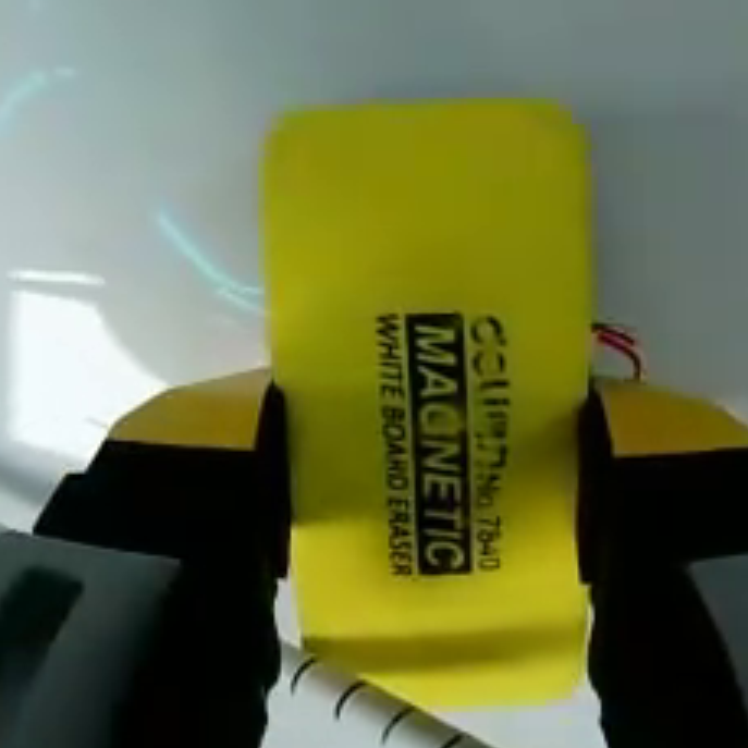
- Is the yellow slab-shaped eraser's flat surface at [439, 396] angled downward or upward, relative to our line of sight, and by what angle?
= 13 degrees down
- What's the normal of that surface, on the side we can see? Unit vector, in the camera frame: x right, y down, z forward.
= [-0.08, 0.19, -0.98]
